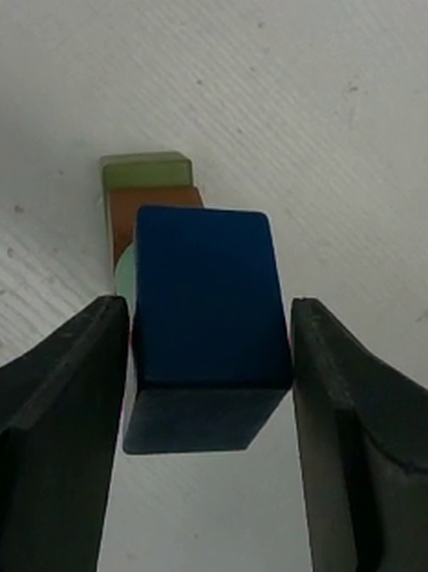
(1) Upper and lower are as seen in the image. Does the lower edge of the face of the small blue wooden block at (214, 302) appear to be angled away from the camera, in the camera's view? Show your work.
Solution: Normal (right, down, forward): x=0.15, y=-0.50, z=-0.85
Result: no
